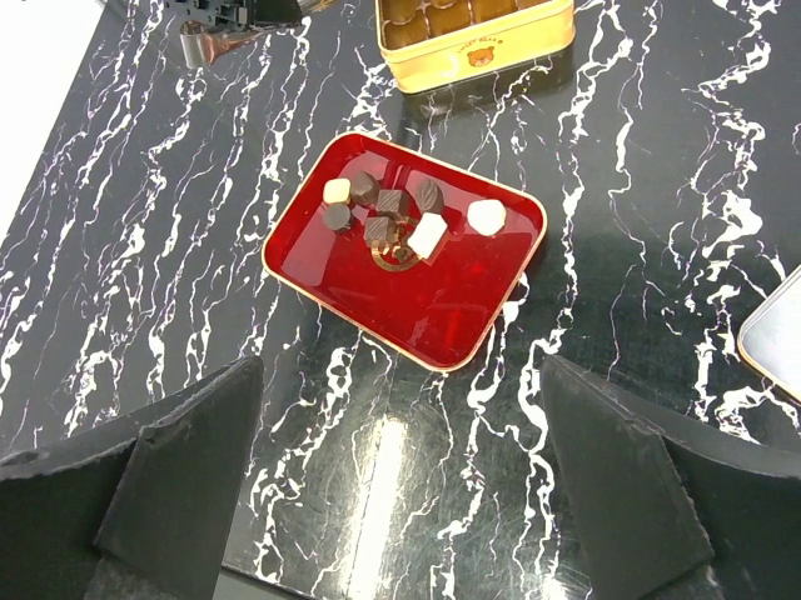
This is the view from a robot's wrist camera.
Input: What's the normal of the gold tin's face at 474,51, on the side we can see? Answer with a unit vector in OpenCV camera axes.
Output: x=0.07, y=0.95, z=-0.32
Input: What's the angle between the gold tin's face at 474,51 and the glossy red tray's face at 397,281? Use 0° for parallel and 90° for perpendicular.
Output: 89 degrees
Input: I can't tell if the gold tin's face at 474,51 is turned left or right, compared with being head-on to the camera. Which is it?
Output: Right
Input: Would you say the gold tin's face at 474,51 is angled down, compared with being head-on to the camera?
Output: Yes
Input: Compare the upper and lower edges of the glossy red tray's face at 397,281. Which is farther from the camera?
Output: Upper
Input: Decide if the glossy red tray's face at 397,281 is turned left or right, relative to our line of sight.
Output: Left
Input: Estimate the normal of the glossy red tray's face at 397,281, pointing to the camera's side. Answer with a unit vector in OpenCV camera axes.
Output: x=-0.32, y=-0.29, z=-0.90
